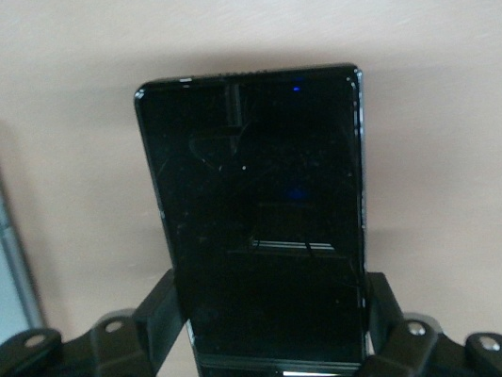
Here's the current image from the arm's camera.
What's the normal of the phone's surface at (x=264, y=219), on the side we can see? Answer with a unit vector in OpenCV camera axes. [-0.18, 0.41, -0.89]
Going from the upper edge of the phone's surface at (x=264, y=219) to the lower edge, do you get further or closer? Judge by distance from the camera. Further.
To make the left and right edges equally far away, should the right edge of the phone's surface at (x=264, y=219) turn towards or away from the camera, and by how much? Turn it 10° away from the camera.
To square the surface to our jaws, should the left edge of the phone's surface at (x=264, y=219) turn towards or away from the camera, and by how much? Turn it 4° towards the camera.
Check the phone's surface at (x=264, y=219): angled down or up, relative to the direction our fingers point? Down.
